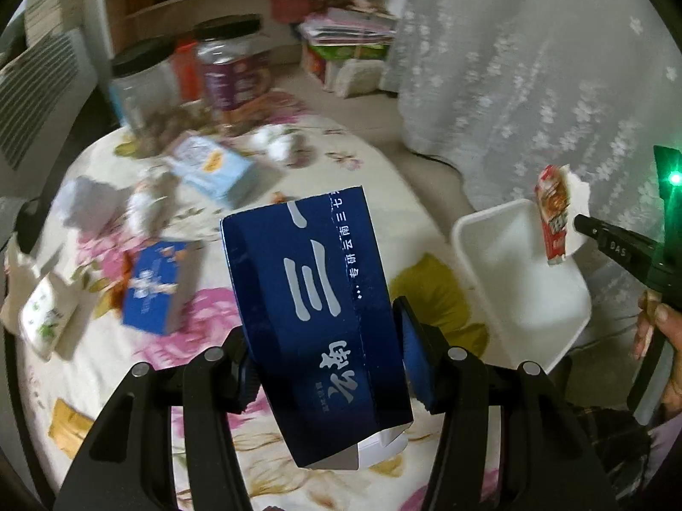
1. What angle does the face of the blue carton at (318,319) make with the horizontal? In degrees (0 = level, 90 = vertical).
24 degrees
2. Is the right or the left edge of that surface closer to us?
left
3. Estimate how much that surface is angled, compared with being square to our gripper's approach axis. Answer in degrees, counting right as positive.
15
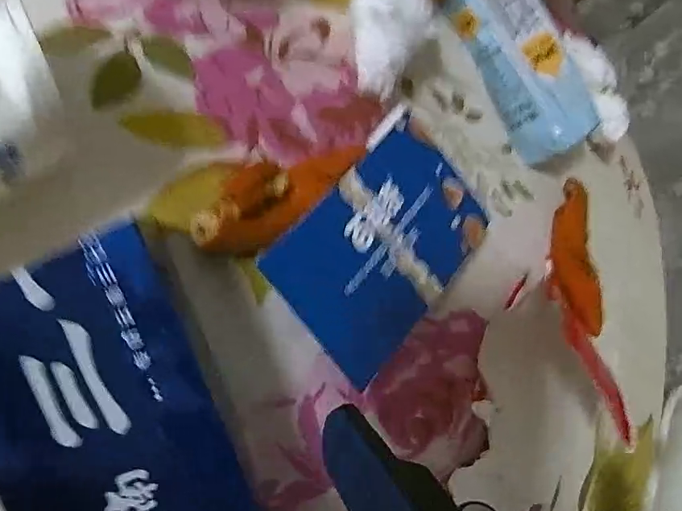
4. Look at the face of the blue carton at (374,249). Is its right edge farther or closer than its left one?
farther
